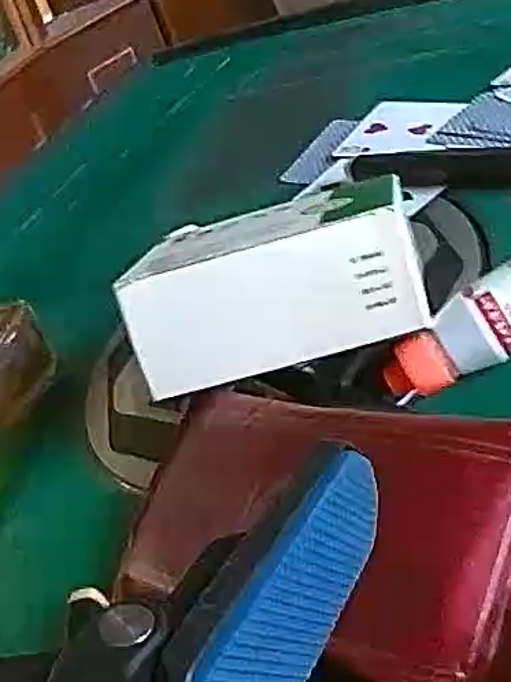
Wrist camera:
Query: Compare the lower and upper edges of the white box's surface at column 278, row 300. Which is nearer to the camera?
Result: upper
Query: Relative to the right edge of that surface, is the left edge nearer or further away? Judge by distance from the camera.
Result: further away
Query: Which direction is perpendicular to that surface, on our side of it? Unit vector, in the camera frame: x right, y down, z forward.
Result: x=-0.16, y=0.32, z=-0.93
